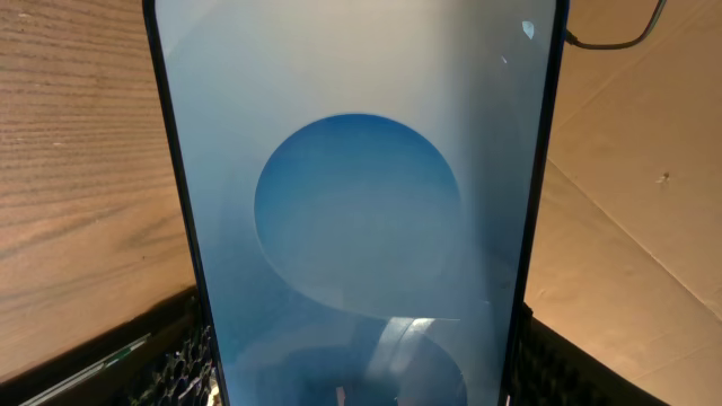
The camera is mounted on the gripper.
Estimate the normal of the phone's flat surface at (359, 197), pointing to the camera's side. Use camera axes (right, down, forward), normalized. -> (0.00, 0.30, -0.95)
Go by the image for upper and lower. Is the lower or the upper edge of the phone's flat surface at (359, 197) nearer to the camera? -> Upper
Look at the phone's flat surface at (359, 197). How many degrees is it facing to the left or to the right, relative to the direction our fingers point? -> Right by 1 degree
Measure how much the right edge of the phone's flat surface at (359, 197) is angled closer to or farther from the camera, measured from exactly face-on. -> 0 degrees
